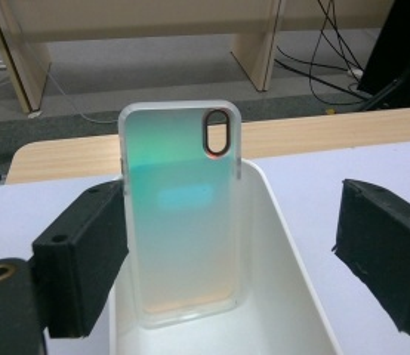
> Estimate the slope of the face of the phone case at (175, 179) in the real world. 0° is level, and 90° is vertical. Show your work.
Normal (right, down, forward): [0.23, 0.43, -0.87]
Up: [0.05, -0.72, -0.70]
Result: 72 degrees
